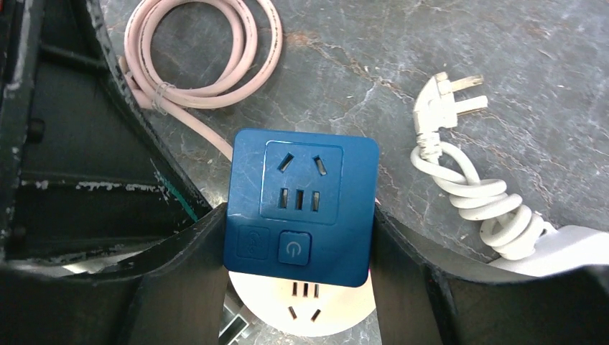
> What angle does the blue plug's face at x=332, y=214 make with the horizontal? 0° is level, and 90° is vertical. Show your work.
Normal (right, down, forward): x=-0.08, y=-0.08, z=-0.99
Up: x=-0.10, y=-0.02, z=-0.99
Result: 3°
